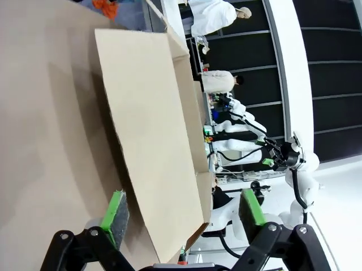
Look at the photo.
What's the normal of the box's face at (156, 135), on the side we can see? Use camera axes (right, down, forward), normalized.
[0.80, -0.04, -0.59]
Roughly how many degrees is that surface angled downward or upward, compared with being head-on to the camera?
3° up.
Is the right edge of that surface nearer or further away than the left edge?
Further away.
